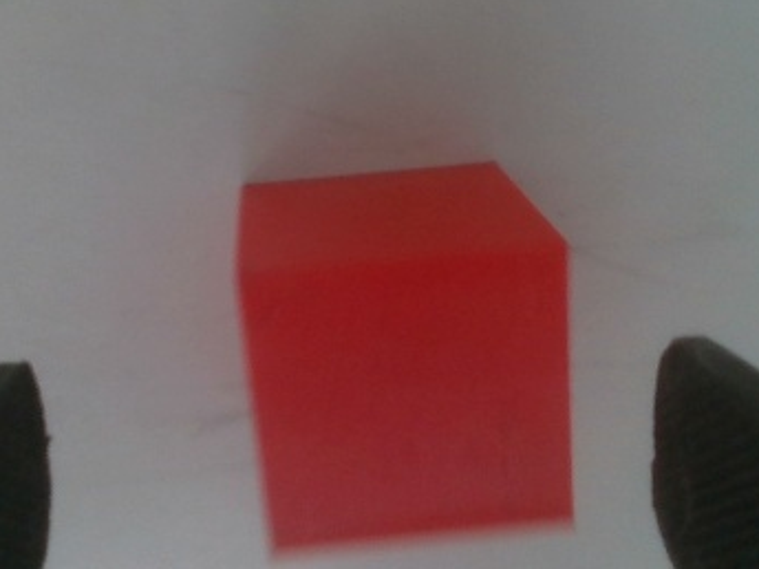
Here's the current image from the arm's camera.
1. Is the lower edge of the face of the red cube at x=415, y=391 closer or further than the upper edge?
Further
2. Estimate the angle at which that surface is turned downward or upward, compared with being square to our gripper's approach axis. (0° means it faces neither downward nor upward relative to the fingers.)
6 deg upward
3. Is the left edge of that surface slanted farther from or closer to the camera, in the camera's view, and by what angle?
12 deg closer to the camera
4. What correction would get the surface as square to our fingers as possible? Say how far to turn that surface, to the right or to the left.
Turn it 6 deg to the left
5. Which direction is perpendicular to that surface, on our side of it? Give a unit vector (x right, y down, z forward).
(0.15, 0.35, -0.92)
